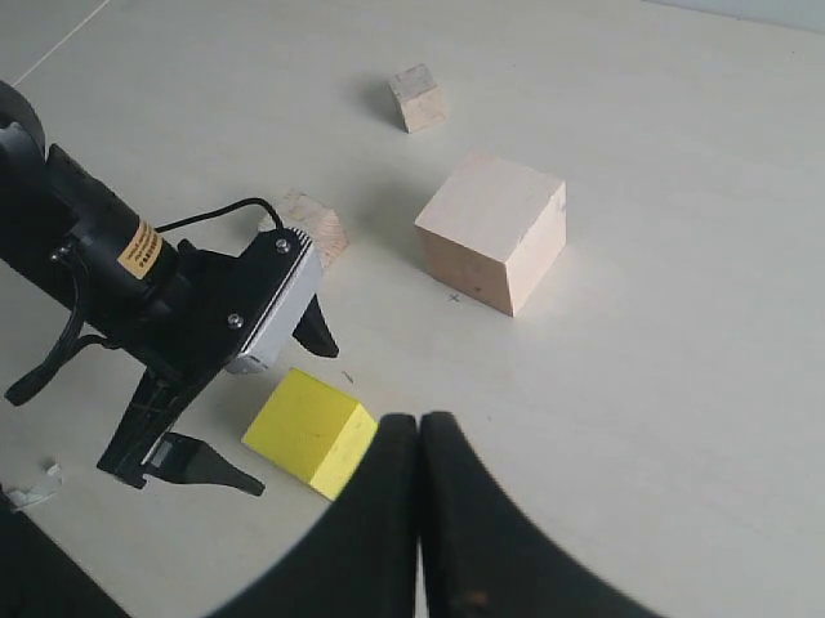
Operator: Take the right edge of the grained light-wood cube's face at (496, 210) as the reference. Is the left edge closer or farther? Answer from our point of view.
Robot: Farther
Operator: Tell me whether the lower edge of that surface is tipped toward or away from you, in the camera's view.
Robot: Toward
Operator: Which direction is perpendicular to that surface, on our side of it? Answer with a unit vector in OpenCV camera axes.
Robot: x=-0.22, y=-0.48, z=-0.85
